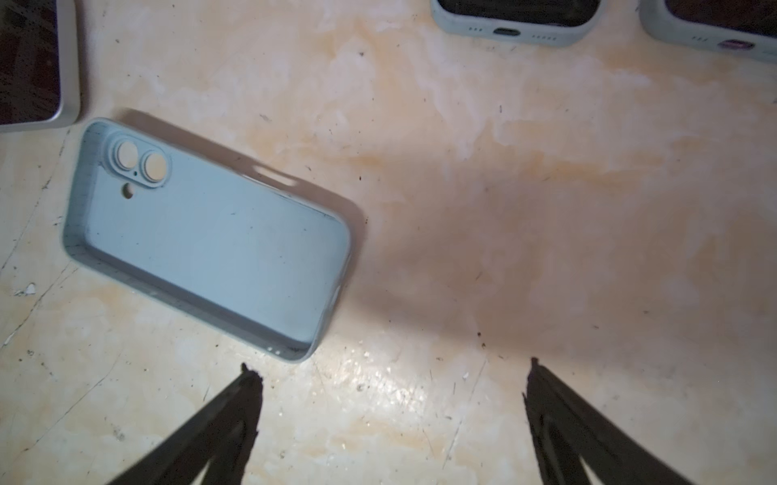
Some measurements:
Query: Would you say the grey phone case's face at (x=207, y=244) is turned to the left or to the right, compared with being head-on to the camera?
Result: to the left
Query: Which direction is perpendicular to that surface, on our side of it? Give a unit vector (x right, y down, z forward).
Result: (-0.12, 0.06, -0.99)
